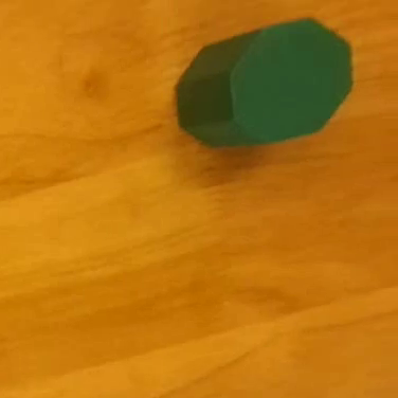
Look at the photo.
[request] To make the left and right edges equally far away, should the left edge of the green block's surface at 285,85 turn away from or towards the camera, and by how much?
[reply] turn it 29° away from the camera
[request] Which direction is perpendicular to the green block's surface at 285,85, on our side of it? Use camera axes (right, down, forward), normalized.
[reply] [0.42, 0.08, -0.90]
